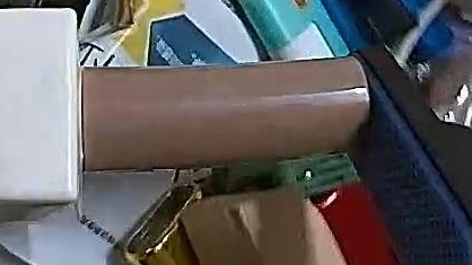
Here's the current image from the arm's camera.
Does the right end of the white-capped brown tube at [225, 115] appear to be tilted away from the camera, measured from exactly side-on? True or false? True.
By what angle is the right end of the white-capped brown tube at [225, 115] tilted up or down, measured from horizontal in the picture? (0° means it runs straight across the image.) 3° up.
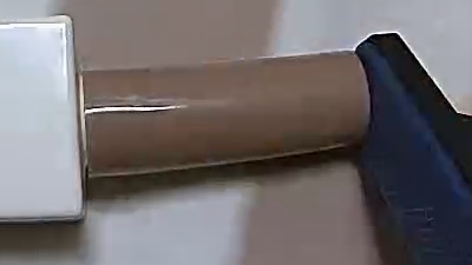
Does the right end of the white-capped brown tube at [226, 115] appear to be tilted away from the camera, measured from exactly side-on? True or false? True.
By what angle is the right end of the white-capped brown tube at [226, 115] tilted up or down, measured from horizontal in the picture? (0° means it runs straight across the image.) 7° up.
